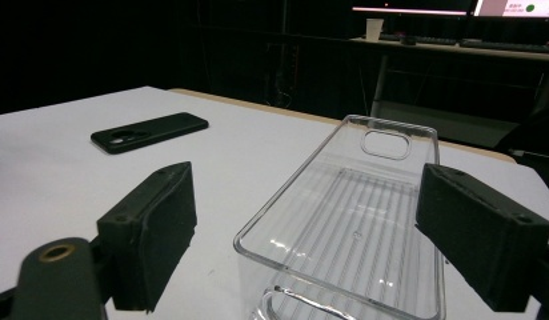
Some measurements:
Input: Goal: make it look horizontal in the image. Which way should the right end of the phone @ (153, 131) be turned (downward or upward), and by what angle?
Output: Turn it 15° downward
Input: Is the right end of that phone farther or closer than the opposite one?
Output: Farther
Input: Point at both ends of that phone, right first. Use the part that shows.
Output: (206, 116) and (94, 147)
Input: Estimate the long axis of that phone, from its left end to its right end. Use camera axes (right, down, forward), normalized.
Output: [0.66, -0.33, 0.68]
